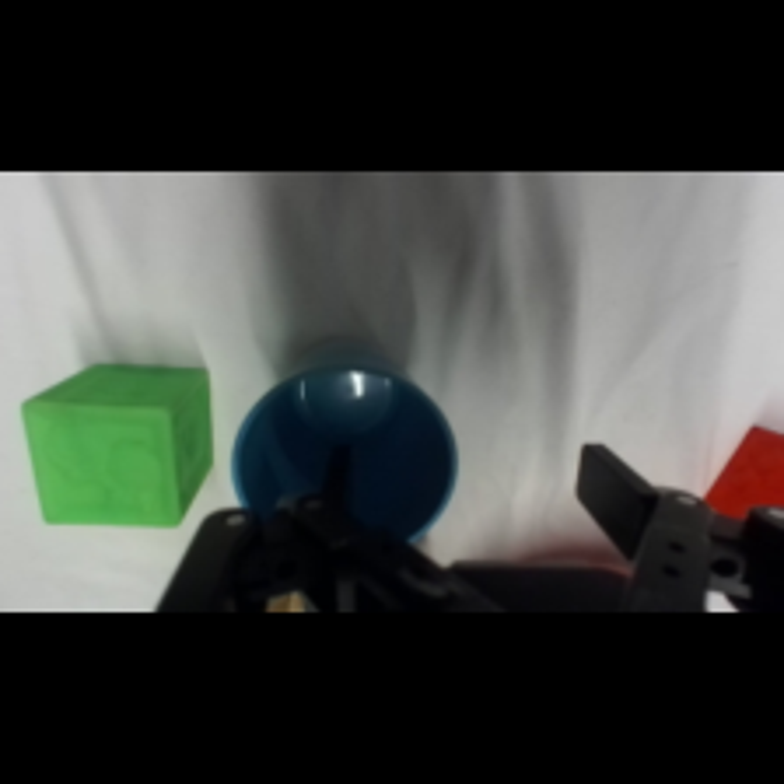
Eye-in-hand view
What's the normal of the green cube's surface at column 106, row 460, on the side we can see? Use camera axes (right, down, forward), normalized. [0.10, 0.29, -0.95]
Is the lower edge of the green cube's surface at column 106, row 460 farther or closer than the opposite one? farther
